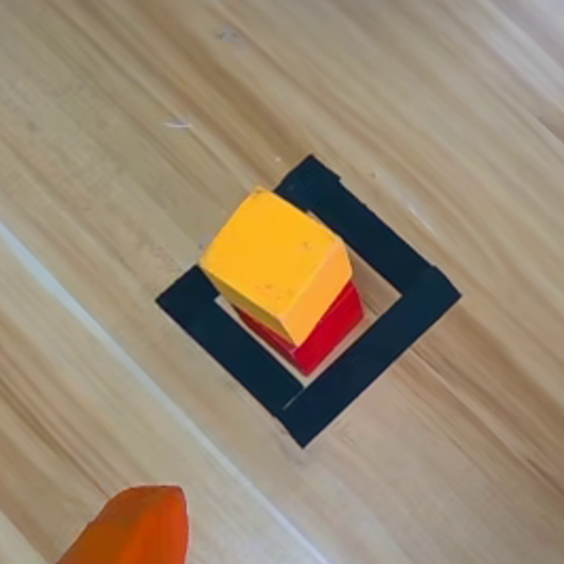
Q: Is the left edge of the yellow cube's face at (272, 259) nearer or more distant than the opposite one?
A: more distant
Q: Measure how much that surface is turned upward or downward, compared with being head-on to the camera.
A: upward by 22°
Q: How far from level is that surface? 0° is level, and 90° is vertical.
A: 1°
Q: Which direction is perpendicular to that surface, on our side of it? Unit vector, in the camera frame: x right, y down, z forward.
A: [-0.17, -0.35, -0.92]
